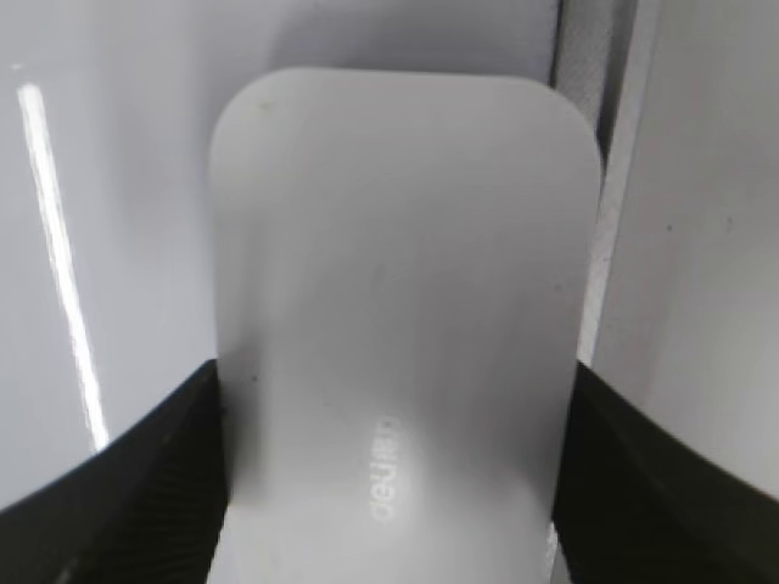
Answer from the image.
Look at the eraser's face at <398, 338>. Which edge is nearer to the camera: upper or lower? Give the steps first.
Normal (right, down, forward): x=-0.09, y=0.31, z=-0.95
Result: Upper.
